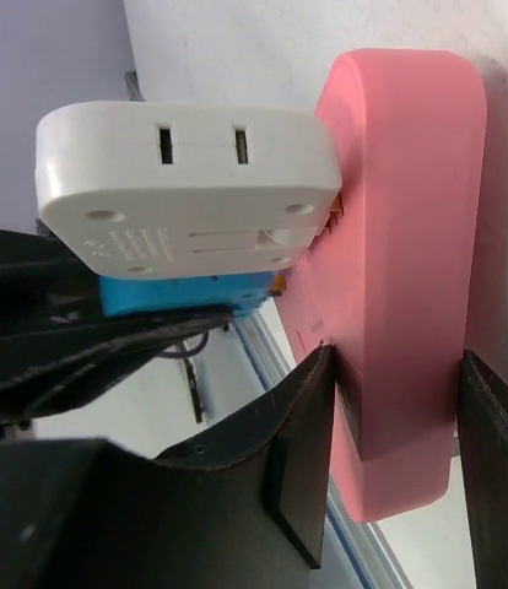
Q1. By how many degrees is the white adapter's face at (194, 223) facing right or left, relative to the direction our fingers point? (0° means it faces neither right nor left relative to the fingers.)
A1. right by 13°

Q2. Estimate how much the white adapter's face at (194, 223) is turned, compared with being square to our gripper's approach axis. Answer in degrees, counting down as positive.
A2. 29

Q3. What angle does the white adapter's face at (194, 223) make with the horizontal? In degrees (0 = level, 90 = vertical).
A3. 79°

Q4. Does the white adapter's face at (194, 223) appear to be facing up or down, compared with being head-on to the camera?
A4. down

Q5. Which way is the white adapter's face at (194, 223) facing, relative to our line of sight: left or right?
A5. right

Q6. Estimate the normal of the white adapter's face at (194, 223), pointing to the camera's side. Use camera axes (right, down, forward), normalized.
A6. [0.13, 0.96, -0.24]

